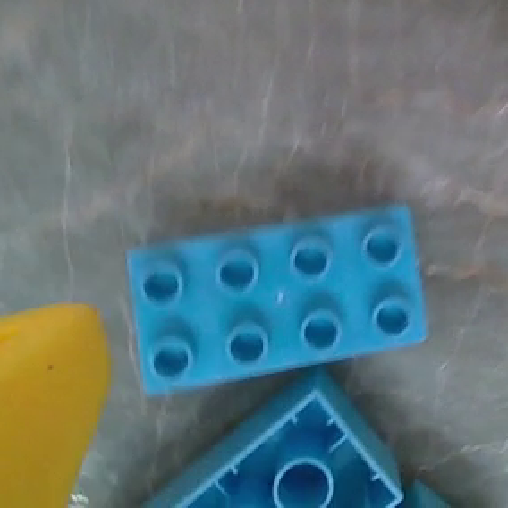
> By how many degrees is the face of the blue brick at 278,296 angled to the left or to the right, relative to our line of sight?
2 degrees left
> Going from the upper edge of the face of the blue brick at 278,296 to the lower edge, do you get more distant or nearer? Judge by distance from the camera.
More distant
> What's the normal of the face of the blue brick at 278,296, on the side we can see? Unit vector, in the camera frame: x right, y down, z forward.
(-0.07, 0.11, -0.99)
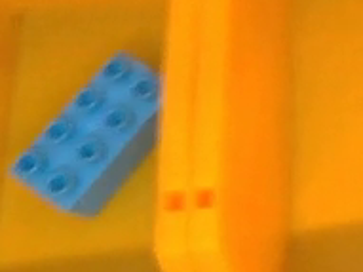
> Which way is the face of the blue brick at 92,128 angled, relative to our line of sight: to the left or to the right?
Left
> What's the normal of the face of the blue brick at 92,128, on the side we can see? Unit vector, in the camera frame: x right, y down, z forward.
(-0.39, -0.26, -0.89)
